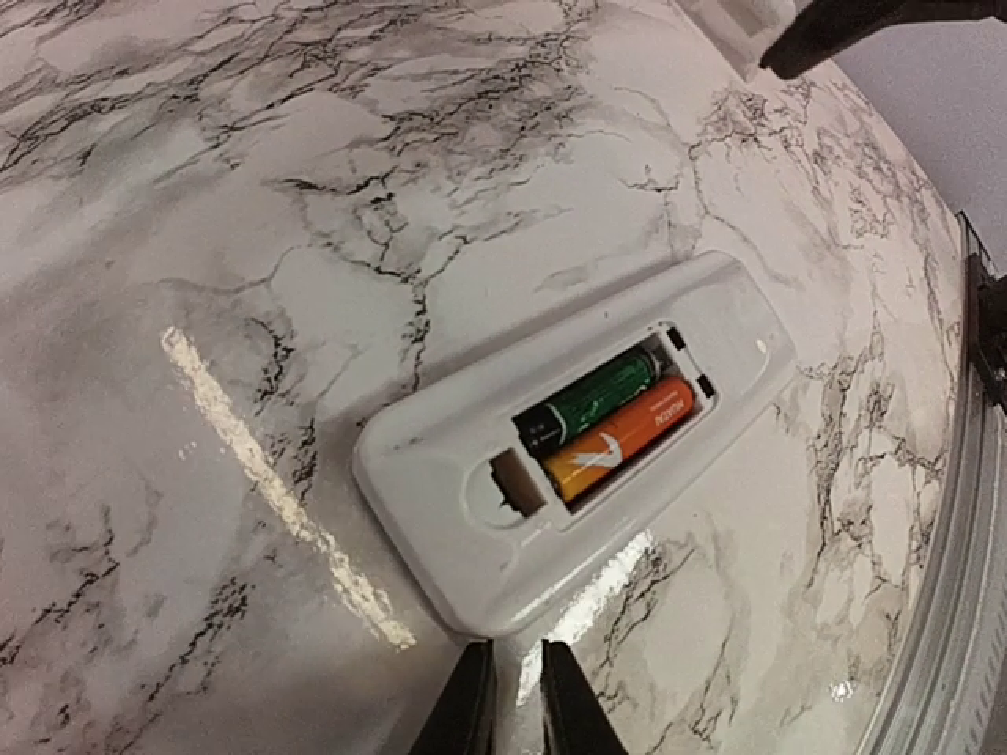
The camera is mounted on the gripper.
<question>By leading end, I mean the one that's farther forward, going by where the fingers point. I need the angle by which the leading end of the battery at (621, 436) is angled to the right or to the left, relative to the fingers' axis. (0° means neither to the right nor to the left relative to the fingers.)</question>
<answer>52° right</answer>
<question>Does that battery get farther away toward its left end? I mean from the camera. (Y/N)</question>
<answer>N</answer>
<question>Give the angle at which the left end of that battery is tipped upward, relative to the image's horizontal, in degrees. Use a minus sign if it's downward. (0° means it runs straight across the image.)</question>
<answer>-36</answer>
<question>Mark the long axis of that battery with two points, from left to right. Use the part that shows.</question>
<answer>(552, 485) and (688, 386)</answer>
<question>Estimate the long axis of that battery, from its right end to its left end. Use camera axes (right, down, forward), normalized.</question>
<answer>x=-0.78, y=0.42, z=-0.47</answer>
